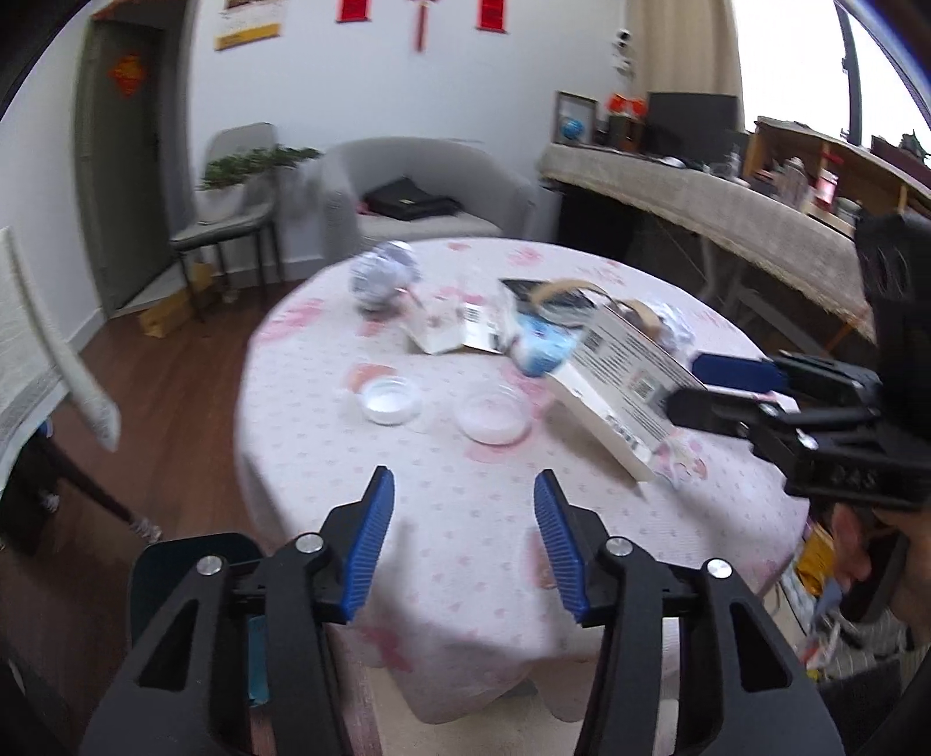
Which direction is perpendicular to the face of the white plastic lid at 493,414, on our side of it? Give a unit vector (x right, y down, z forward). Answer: x=0.07, y=-0.80, z=-0.59
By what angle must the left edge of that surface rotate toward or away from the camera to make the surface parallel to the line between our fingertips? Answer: Turn it away from the camera by 3°
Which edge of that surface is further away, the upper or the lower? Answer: Upper
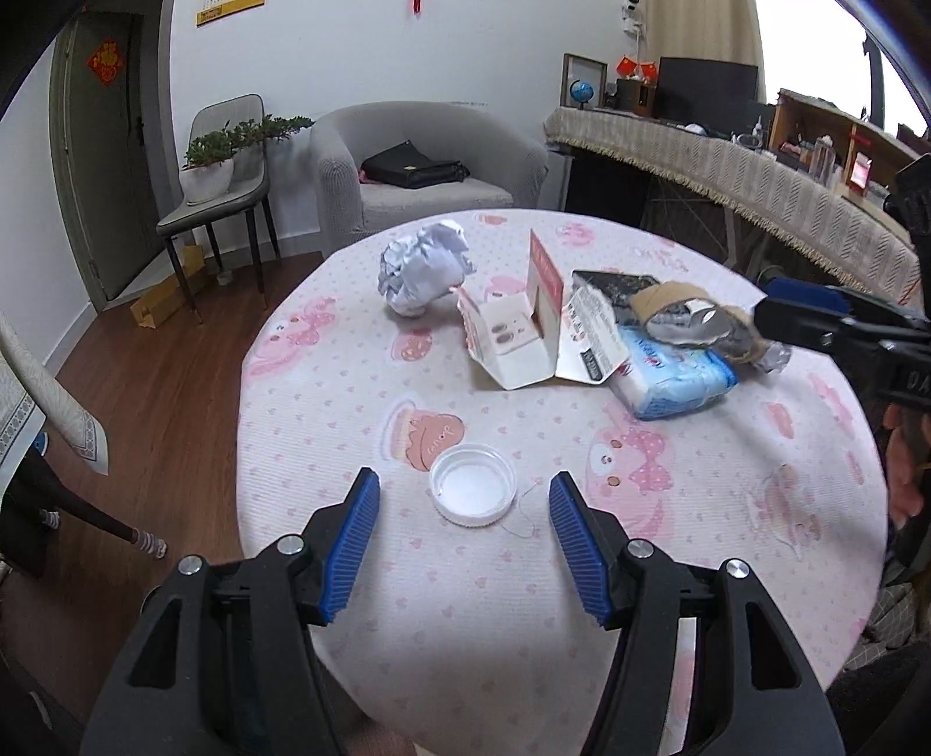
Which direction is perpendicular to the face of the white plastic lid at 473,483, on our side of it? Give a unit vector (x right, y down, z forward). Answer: x=0.06, y=-0.71, z=-0.70
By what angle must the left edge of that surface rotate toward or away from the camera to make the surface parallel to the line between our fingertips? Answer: Turn it away from the camera by 2°
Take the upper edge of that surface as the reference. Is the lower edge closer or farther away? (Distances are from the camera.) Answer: Closer
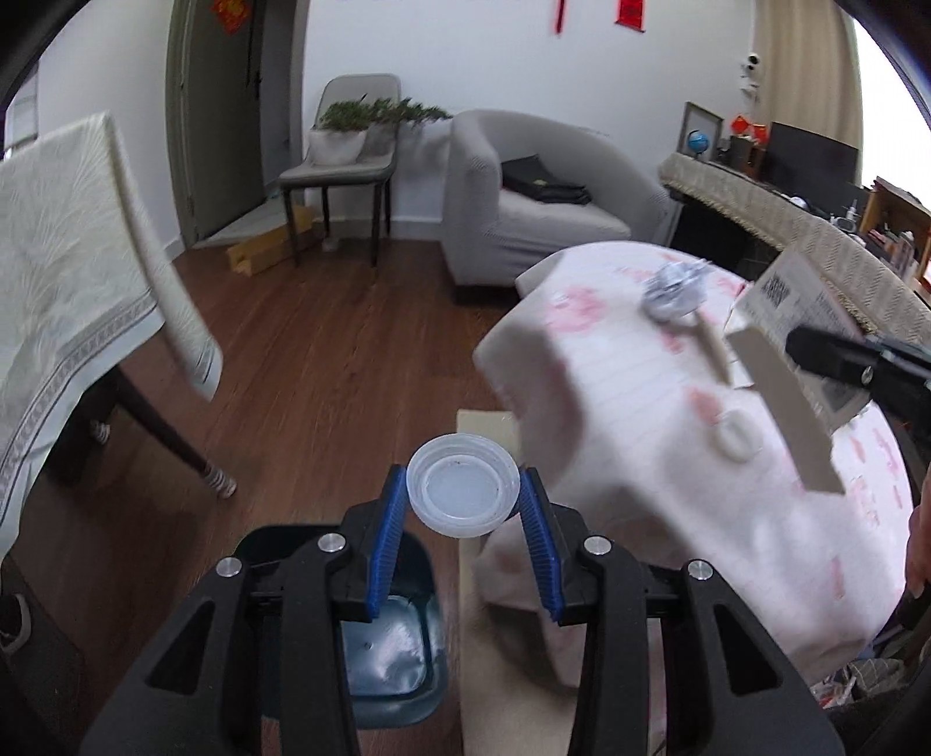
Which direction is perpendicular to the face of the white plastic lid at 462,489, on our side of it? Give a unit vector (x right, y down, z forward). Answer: x=-0.01, y=-0.54, z=-0.84
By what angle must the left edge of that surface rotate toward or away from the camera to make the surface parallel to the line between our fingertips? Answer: Turn it toward the camera by 2°
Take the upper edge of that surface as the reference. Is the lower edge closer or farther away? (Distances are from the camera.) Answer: Closer
